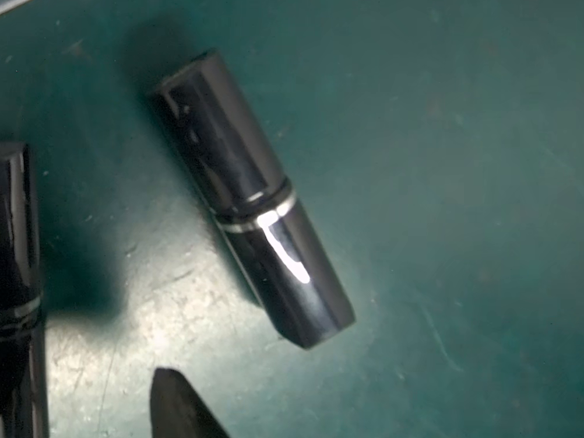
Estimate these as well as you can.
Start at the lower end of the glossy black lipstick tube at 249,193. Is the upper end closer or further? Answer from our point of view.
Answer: Closer.
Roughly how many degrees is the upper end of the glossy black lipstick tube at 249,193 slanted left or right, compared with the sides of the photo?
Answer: 29° left.
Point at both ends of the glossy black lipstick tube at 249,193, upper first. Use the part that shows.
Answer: 180,69 and 330,340
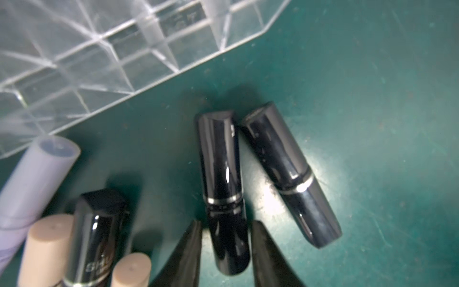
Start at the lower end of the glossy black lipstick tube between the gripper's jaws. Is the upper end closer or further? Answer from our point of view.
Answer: Closer.
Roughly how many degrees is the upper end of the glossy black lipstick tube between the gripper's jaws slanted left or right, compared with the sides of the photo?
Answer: 7° left.
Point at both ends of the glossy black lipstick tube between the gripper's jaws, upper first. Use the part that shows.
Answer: 213,111 and 233,275
